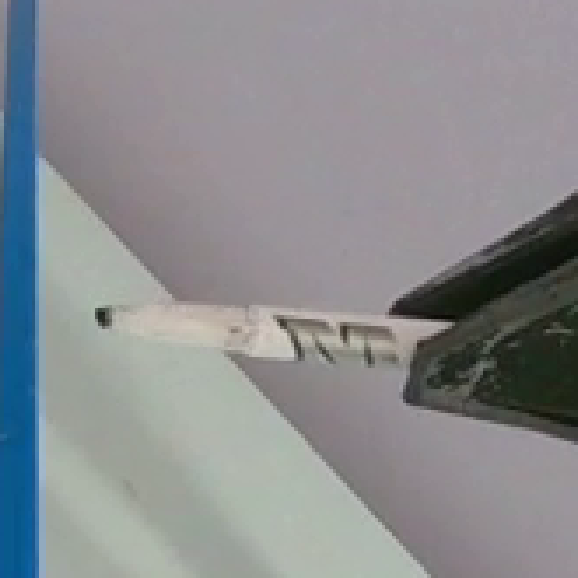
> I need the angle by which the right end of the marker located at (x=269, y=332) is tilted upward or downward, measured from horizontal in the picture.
5° down
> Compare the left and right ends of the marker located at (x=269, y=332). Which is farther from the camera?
right
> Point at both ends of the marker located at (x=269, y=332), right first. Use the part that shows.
(x=447, y=348) and (x=95, y=317)
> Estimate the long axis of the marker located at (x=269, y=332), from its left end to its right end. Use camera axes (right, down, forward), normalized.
(0.95, 0.10, 0.29)
